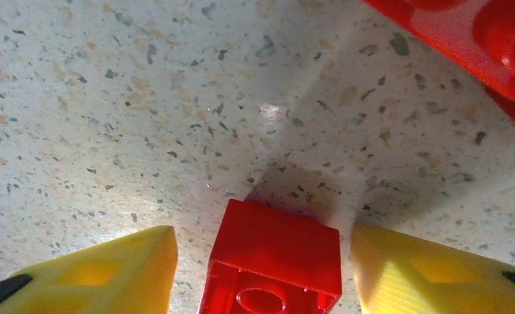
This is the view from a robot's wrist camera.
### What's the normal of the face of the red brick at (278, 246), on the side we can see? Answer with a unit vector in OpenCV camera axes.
[0.24, -0.75, -0.61]

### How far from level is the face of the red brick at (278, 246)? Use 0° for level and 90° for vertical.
88 deg

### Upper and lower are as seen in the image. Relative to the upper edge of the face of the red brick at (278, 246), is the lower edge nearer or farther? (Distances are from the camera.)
Nearer

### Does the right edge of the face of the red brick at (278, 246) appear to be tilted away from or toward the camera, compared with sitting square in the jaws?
Away from the camera

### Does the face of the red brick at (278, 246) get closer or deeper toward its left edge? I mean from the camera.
Closer

